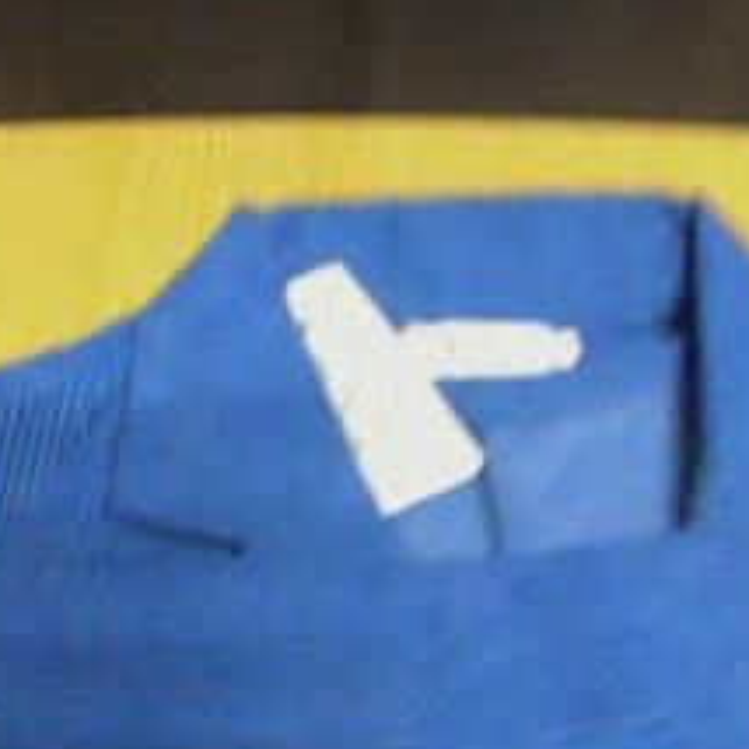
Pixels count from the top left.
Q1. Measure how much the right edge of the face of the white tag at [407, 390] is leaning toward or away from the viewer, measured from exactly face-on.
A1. 7 deg away from the viewer.

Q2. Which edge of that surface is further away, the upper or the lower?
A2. The upper edge.

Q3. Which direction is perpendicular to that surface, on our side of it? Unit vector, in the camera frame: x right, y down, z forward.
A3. [0.07, -0.70, -0.71]

